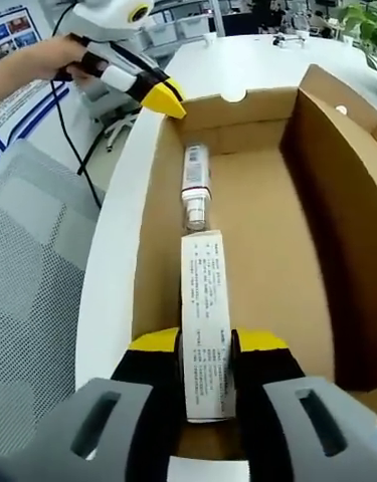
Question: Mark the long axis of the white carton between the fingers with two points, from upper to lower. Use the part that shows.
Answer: (201,231) and (210,421)

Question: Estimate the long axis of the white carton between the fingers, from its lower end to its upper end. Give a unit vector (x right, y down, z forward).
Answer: (0.00, -0.86, 0.50)

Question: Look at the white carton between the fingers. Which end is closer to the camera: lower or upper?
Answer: the lower end

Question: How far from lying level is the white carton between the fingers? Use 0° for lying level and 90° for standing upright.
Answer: 1°

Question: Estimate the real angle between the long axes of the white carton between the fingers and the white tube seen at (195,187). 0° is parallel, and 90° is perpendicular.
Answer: 7°

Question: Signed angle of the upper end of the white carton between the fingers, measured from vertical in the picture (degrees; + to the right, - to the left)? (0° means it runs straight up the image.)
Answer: -3

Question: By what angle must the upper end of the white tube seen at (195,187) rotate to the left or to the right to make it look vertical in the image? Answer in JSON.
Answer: {"turn": "right", "degrees": 1}

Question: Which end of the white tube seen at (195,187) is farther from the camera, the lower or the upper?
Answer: the upper end

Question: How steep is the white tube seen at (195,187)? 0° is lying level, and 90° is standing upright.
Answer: 5°

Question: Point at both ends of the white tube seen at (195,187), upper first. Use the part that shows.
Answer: (195,144) and (196,230)

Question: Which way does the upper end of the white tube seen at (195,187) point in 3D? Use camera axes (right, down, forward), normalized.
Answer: (-0.01, -0.92, 0.40)

